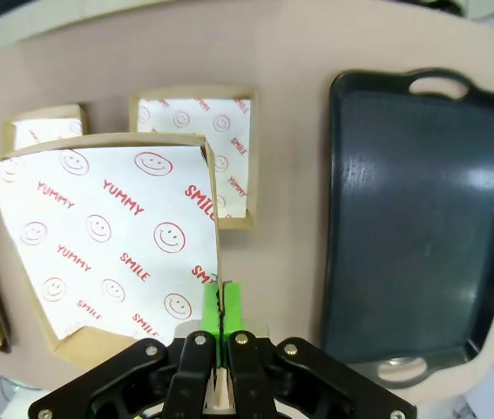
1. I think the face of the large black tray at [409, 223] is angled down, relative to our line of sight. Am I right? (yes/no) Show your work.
Normal (right, down, forward): [-0.01, 0.22, -0.98]
Result: yes
